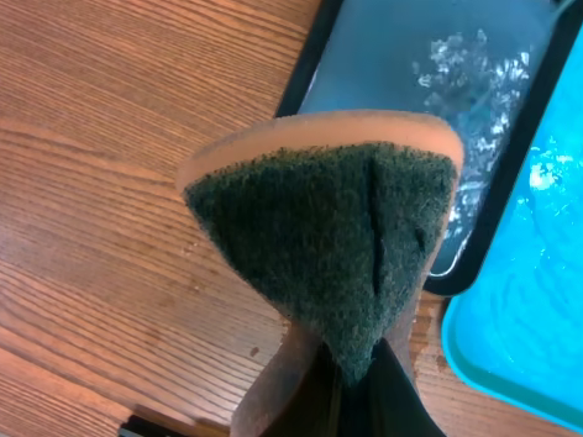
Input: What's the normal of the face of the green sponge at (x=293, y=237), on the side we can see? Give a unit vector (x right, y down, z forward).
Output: (-0.36, 0.25, -0.90)
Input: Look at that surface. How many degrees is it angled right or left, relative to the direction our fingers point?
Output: left by 12°
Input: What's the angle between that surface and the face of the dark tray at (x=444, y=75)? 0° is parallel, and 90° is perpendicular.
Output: 17°
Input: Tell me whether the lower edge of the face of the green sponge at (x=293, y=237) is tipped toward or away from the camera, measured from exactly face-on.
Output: away from the camera
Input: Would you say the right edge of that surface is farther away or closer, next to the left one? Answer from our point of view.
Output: closer
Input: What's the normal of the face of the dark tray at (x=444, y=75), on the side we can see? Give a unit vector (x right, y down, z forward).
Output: (-0.18, 0.01, -0.98)
